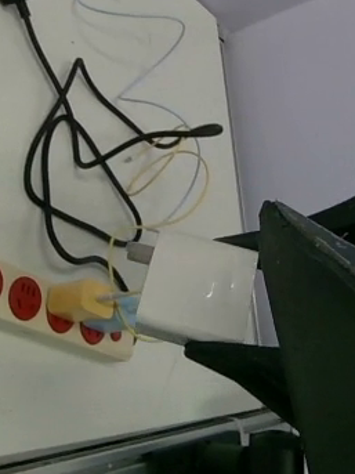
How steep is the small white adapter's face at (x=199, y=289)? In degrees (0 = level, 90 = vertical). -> 53°
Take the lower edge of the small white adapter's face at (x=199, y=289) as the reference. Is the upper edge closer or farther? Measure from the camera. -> Farther
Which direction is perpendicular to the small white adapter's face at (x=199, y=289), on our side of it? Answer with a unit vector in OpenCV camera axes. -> (0.08, -0.40, -0.91)
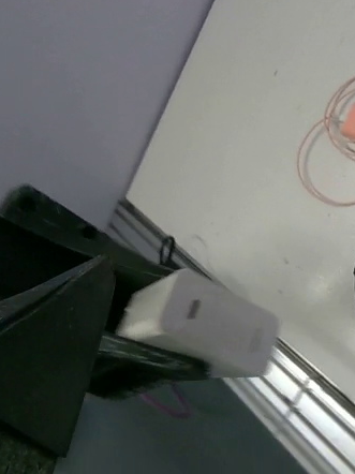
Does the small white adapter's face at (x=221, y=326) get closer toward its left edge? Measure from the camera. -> Yes
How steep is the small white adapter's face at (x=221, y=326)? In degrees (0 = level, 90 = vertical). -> 70°
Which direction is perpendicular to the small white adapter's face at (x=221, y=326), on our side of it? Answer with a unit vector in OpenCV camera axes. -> (0.37, -0.12, -0.92)
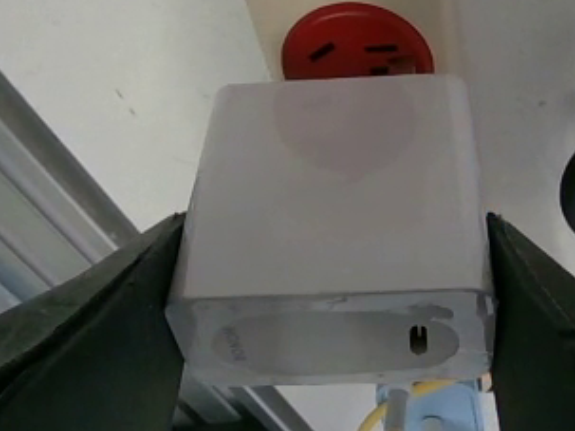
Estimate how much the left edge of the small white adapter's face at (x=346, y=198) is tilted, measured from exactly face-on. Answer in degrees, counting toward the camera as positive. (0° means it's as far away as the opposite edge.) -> -7
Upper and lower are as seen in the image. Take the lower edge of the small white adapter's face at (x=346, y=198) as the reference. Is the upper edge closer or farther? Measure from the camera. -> Farther
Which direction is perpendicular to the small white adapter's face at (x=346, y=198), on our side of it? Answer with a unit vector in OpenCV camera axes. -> (-0.14, -0.65, -0.75)
